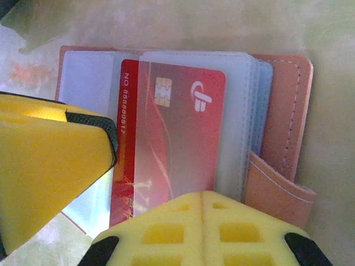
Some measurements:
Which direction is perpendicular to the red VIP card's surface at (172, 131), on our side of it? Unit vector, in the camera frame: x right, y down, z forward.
x=-0.69, y=0.10, z=-0.71

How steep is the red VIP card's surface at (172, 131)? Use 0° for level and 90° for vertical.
5 degrees

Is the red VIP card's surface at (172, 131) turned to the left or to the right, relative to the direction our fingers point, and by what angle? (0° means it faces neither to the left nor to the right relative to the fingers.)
To the left by 42 degrees

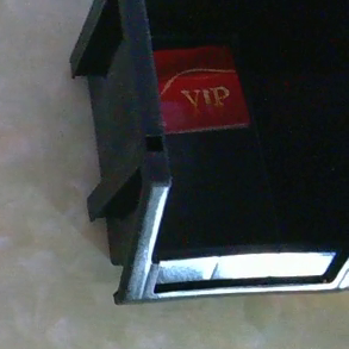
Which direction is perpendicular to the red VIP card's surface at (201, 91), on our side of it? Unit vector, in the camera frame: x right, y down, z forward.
x=0.43, y=-0.39, z=-0.82

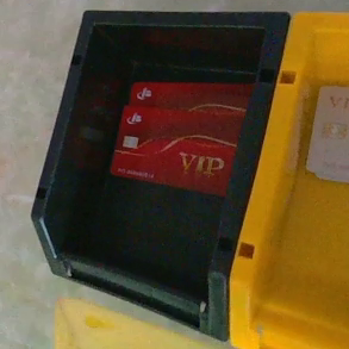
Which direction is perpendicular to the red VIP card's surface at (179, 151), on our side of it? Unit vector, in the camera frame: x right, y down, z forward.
x=-0.26, y=-0.12, z=-0.96

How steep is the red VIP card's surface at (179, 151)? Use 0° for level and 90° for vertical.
1 degree

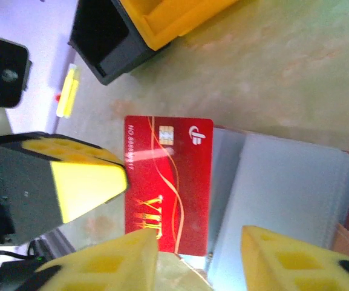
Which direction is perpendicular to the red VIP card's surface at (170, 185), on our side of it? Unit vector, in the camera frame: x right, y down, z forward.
x=-0.22, y=0.11, z=-0.97

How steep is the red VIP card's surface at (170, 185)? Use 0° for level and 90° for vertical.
44 degrees

